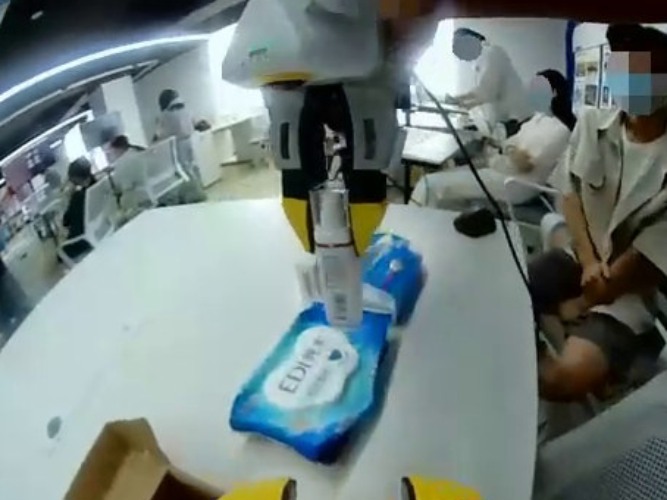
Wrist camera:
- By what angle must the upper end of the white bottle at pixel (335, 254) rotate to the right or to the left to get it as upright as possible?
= Turn it 2 degrees to the right.
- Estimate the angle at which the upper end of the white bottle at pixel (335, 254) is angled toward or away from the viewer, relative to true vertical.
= 10 degrees away from the viewer.
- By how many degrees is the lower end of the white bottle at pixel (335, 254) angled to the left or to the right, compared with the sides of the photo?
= 9 degrees to the right.
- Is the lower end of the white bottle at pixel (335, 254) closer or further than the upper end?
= Further.
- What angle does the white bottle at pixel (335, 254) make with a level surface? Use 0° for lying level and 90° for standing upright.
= 79 degrees.
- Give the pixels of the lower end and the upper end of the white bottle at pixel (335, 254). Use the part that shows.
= (347, 328) and (323, 181)
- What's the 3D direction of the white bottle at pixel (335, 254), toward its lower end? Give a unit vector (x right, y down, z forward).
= [0.15, 0.93, 0.35]
